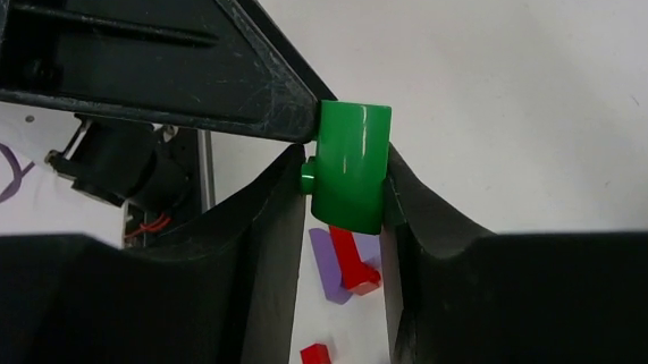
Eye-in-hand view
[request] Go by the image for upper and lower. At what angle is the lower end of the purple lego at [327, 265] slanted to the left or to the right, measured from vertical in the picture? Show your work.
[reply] Ends: lower [338, 305]; upper [317, 226]
Result: To the right by 15°.
